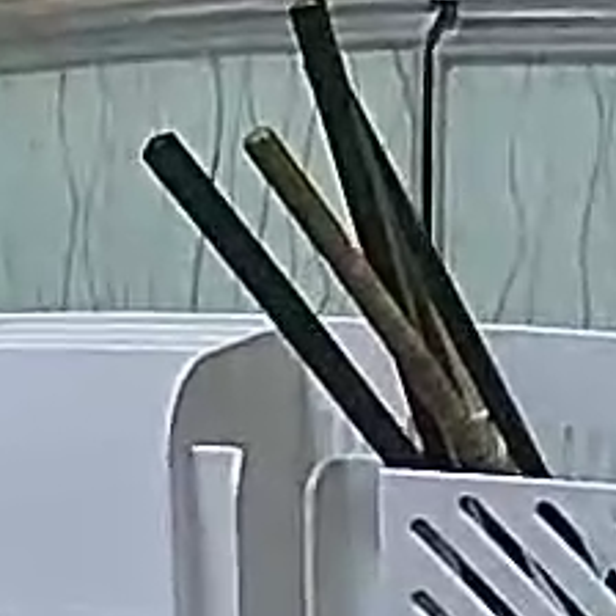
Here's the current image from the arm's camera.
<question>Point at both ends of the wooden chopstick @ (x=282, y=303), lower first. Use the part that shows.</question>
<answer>(x=412, y=471) and (x=152, y=138)</answer>
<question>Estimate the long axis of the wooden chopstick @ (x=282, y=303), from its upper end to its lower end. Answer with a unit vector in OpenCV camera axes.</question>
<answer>x=0.59, y=0.78, z=0.22</answer>
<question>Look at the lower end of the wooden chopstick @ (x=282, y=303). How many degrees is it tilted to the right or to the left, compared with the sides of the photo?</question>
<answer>To the right by 38 degrees.</answer>
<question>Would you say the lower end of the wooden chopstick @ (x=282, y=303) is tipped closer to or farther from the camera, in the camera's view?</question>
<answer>Farther from the camera.</answer>
